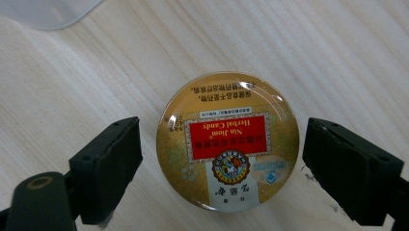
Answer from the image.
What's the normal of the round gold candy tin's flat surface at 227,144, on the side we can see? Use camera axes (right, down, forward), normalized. (0.02, 0.08, -1.00)
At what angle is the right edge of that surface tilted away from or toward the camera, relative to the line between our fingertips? Away by 1 deg
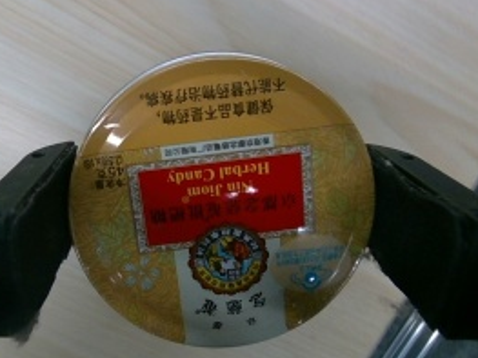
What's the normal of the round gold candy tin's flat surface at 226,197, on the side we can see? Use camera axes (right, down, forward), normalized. (0.18, 0.27, -0.95)
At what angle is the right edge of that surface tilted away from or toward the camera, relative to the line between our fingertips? Away by 2 deg
